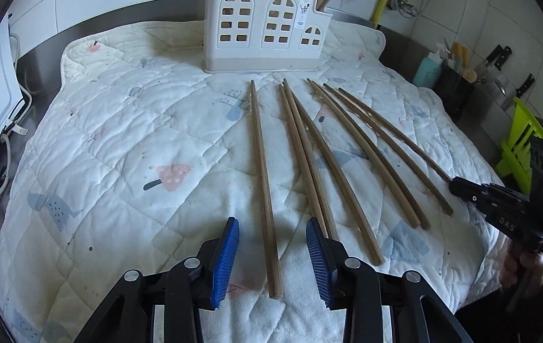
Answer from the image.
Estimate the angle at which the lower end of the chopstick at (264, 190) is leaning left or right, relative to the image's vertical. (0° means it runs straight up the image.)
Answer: right by 6°
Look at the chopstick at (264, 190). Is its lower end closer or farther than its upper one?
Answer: closer
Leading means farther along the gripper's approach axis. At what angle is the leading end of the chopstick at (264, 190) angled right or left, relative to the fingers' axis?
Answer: left by 8°
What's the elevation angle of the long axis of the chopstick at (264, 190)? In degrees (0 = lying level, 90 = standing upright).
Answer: 1°
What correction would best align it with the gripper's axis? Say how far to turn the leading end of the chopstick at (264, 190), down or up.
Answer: turn it down by 36°
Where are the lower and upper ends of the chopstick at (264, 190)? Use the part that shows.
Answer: (277, 298) and (253, 80)
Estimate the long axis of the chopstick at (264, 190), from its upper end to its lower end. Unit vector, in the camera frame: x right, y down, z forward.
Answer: [0.11, 0.78, -0.62]
